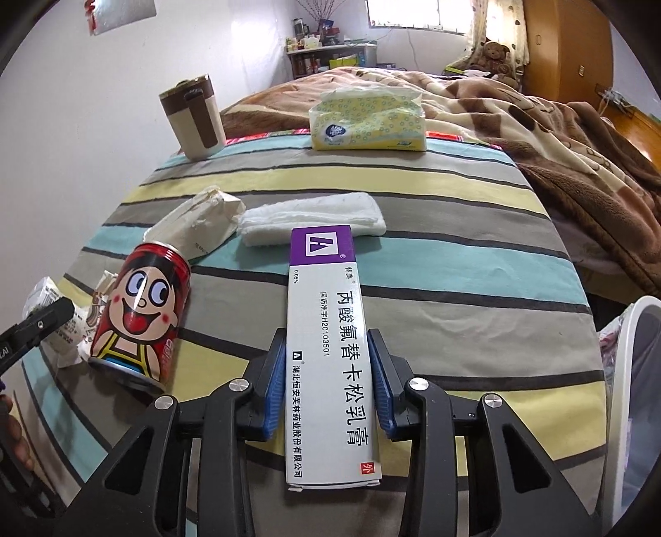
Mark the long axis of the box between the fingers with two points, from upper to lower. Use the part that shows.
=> (322, 226) and (332, 489)
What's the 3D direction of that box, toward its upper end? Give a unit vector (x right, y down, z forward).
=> x=-0.04, y=-0.76, z=0.65
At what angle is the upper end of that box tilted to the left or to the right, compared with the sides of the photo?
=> 2 deg left.
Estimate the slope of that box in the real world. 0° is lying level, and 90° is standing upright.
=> 1 deg.
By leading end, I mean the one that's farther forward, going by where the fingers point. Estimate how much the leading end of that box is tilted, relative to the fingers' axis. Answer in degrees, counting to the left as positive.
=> 2
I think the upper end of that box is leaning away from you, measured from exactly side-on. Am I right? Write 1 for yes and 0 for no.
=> 1
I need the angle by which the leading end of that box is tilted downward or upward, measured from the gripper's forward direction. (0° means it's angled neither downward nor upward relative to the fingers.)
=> 36 deg up.
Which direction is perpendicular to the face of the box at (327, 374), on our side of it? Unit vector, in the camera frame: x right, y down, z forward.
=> x=-0.06, y=-0.64, z=-0.76
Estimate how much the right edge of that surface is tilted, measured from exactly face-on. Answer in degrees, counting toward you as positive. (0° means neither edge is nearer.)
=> 4
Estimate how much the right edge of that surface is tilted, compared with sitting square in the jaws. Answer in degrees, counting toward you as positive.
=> 5
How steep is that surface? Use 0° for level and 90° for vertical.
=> 3 deg.
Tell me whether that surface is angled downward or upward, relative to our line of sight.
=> Up.
